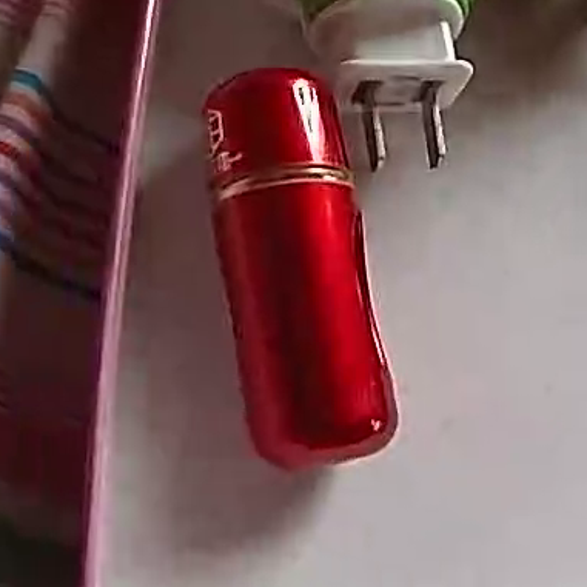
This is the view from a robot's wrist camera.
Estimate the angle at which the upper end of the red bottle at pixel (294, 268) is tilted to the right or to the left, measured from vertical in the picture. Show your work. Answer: Ends: upper (260, 69); lower (330, 466)
Result: to the left by 10 degrees
